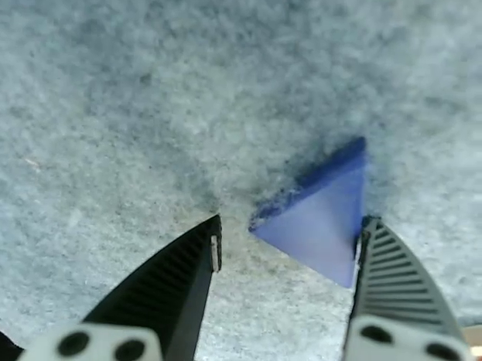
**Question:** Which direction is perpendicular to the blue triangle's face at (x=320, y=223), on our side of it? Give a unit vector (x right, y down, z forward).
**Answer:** x=-0.19, y=0.69, z=-0.70

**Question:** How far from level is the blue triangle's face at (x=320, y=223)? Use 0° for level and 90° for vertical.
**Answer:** 1 degree

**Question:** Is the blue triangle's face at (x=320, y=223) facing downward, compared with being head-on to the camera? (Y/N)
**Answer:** Y

